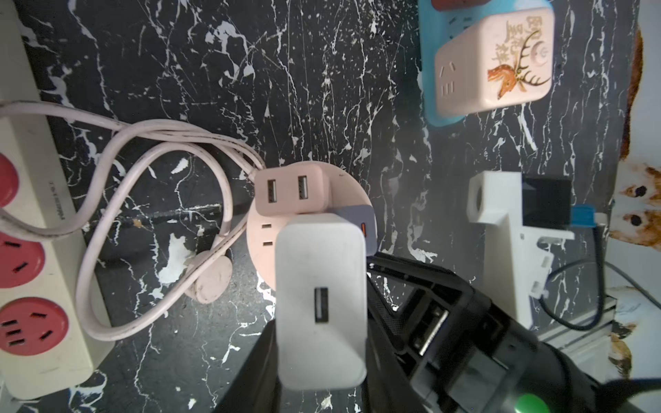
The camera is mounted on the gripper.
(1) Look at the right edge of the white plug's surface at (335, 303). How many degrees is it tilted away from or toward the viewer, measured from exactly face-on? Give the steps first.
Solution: Normal (right, down, forward): x=0.06, y=0.01, z=-1.00
Result: away by 5 degrees
